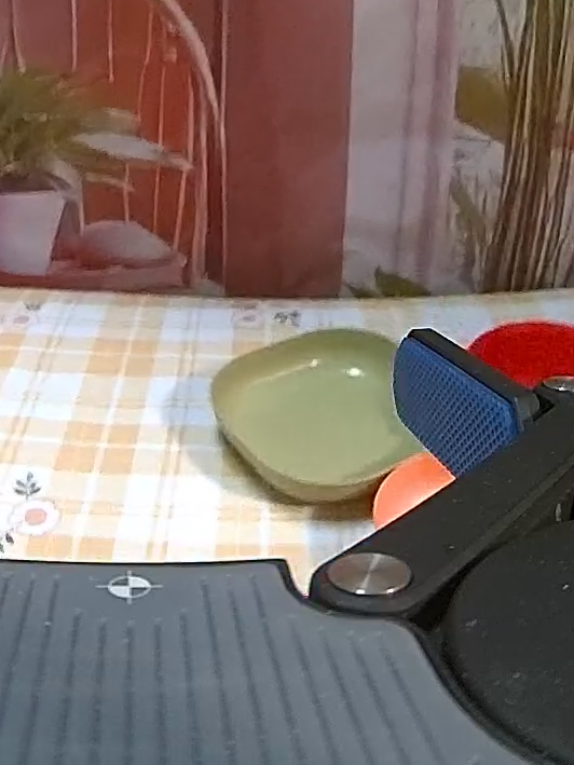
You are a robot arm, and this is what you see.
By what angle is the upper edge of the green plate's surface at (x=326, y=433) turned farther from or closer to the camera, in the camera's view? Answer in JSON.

{"direction": "farther", "degrees": 46}

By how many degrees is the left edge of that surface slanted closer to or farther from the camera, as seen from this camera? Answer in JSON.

{"direction": "closer", "degrees": 6}

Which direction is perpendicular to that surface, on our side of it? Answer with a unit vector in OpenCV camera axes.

[0.04, -0.76, -0.65]

